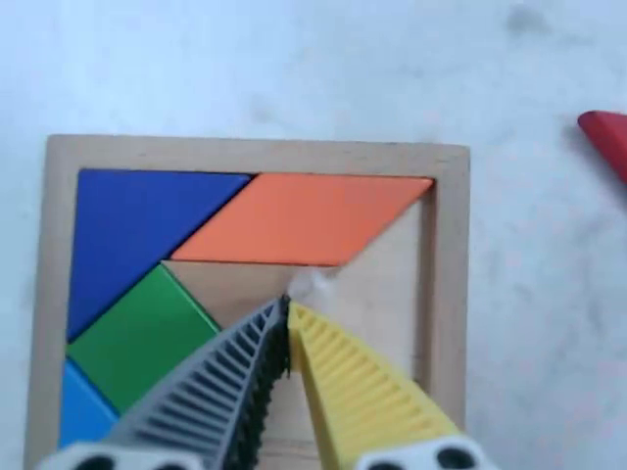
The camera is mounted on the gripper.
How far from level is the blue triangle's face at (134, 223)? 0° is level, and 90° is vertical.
1 deg.

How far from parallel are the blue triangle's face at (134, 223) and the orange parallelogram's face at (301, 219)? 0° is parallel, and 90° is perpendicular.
1 deg.

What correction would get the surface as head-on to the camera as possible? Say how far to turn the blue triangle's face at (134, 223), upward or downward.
Turn it downward by 6 deg.

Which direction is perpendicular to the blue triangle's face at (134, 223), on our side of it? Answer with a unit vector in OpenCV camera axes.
[-0.02, -0.08, -1.00]

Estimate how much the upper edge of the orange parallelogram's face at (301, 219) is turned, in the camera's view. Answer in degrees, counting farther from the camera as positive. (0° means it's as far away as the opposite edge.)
8

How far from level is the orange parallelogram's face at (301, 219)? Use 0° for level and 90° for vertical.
2 deg.

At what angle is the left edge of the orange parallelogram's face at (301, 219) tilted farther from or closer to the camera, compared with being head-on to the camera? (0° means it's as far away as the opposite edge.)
Farther from the camera by 2 deg.

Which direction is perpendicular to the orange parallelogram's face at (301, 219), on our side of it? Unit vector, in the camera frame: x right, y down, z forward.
[0.00, -0.10, -0.99]

